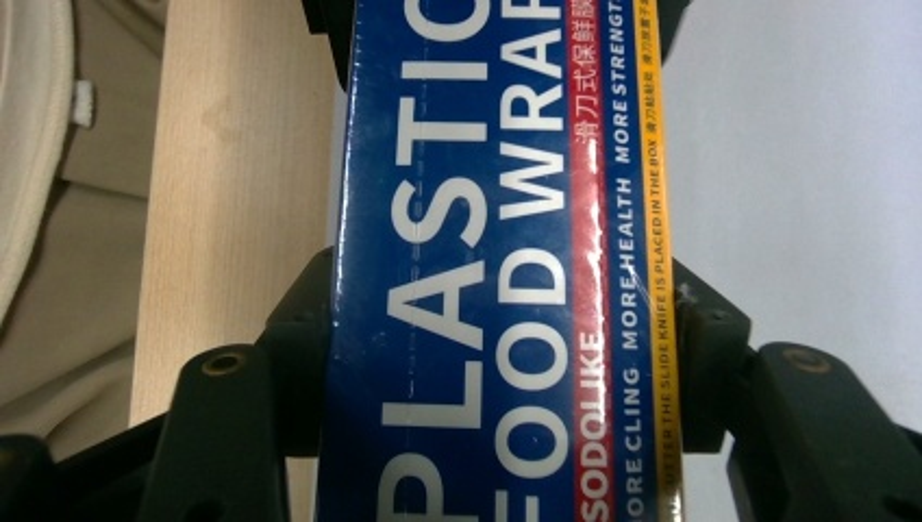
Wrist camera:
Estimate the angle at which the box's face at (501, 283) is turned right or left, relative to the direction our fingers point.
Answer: 2° left
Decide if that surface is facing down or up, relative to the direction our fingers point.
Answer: up
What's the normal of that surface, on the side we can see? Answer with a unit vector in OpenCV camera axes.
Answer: x=-0.02, y=-0.18, z=-0.98
